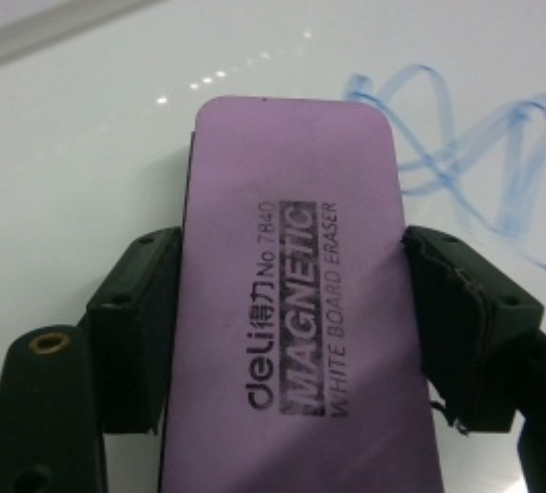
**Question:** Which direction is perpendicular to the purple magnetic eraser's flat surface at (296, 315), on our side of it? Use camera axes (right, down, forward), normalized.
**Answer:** x=0.07, y=-0.40, z=-0.91

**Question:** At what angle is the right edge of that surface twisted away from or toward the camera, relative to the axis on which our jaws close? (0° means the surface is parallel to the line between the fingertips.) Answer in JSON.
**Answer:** {"direction": "away", "degrees": 1}

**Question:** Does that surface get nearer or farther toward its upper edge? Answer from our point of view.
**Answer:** Farther.

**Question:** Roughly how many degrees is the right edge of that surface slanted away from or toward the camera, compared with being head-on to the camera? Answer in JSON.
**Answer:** {"direction": "away", "degrees": 7}

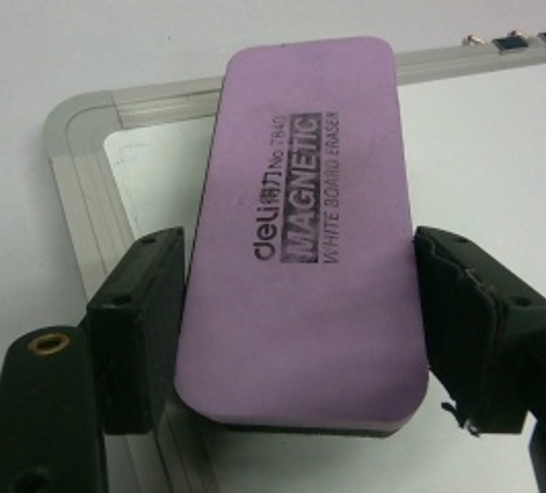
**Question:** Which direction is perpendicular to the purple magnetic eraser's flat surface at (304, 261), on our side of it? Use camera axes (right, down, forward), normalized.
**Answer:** x=-0.06, y=-0.49, z=-0.87

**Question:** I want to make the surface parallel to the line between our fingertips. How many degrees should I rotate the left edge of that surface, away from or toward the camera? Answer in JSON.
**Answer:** {"turn": "toward", "degrees": 5}

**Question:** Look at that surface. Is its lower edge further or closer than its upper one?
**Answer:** Closer.

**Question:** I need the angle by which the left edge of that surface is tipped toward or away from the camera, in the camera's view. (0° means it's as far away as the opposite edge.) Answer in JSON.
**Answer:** {"direction": "none", "degrees": 0}

